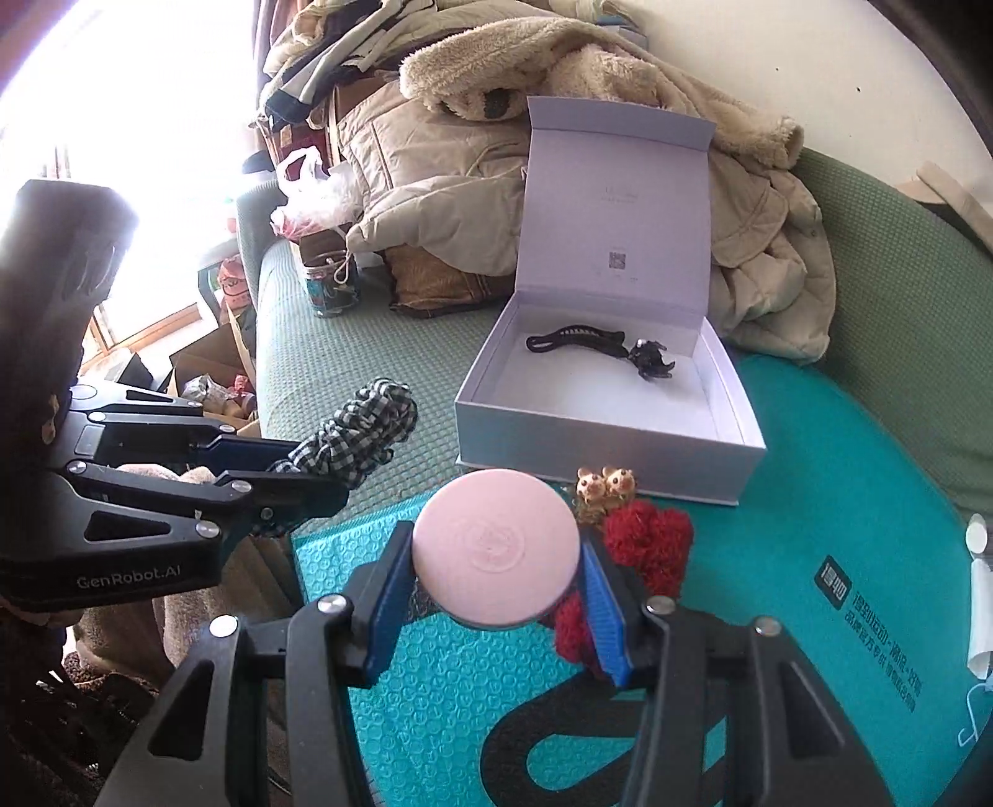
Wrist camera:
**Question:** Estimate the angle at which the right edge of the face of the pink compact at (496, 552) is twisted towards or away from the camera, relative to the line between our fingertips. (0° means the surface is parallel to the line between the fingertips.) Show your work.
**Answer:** Normal (right, down, forward): (-0.05, -0.62, -0.78)
Line between the fingertips: (1.00, 0.00, 0.01)
Result: 3 degrees towards.

